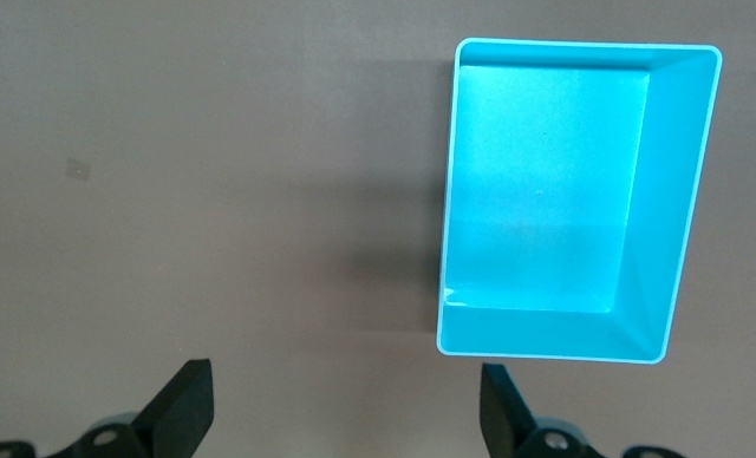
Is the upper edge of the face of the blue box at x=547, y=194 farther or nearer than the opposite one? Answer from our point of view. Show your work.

Normal (right, down, forward): (-0.04, 0.26, -0.97)
Result: Nearer

